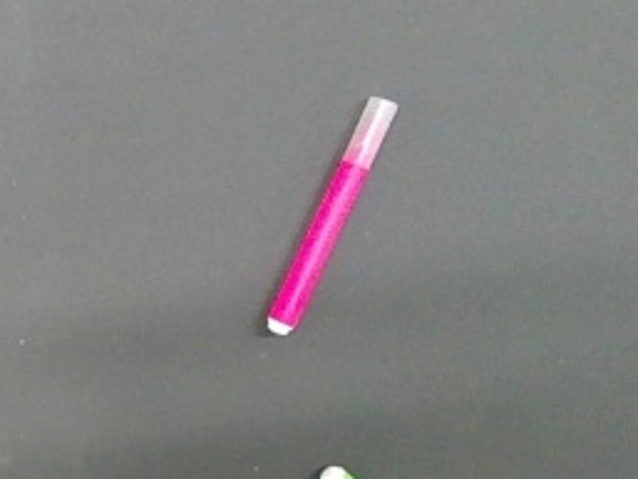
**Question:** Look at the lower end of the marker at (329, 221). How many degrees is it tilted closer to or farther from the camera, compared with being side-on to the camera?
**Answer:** 4 deg closer

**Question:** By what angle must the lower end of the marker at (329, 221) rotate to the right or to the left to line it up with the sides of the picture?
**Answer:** turn it 25 deg right

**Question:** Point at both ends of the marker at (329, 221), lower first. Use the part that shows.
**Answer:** (276, 334) and (385, 99)

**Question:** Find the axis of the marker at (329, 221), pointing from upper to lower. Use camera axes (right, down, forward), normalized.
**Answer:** (-0.39, 0.92, -0.05)

